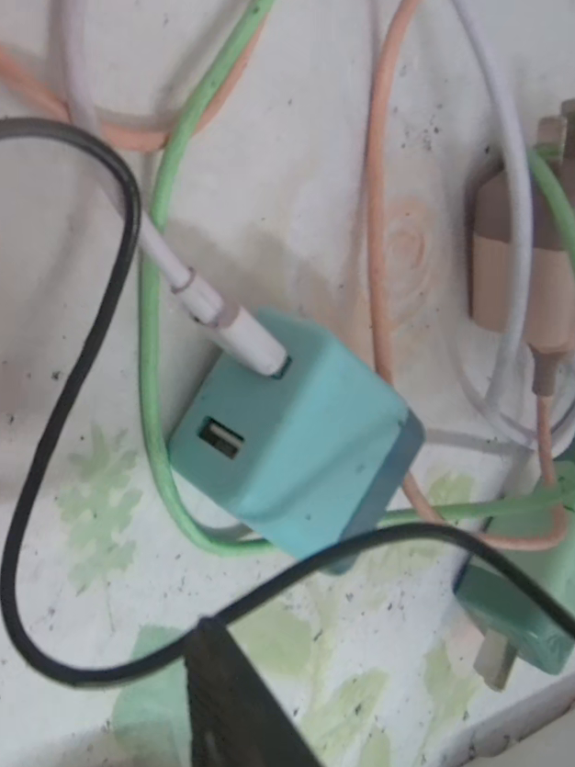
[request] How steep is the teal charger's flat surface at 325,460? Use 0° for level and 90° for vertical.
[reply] 6 degrees
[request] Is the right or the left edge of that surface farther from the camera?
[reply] Right
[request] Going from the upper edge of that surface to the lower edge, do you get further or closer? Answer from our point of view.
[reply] Further
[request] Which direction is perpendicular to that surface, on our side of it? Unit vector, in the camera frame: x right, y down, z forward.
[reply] [0.69, 0.29, -0.66]
